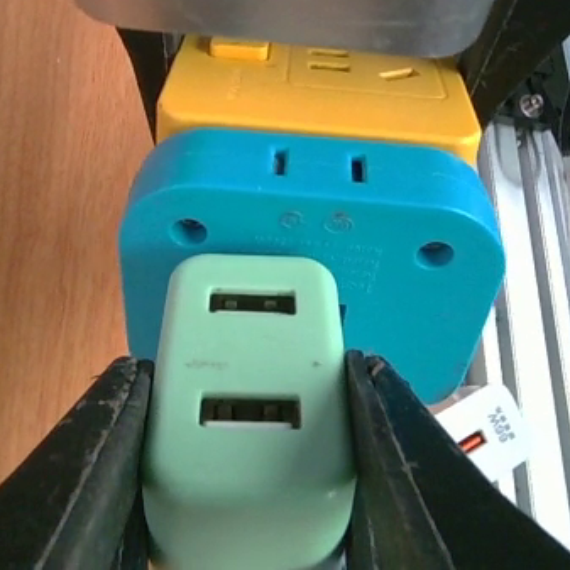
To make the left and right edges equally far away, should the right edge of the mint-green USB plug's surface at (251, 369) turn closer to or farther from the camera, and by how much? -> Turn it 2° closer to the camera.
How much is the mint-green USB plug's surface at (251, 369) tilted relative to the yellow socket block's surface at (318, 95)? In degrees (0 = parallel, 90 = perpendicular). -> 1°.
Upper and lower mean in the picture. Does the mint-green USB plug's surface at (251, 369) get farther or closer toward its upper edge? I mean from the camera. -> Farther.
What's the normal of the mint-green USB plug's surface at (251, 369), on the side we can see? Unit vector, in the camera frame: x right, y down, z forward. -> x=0.07, y=-0.64, z=-0.76
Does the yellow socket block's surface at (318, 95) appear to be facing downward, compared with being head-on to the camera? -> No.
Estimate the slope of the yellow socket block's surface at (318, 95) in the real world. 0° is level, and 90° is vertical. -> 31°.
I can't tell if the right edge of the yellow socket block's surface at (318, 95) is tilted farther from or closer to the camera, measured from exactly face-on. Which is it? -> Farther from the camera.
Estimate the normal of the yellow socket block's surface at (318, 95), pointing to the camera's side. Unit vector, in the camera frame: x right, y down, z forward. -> x=0.09, y=-0.64, z=-0.76
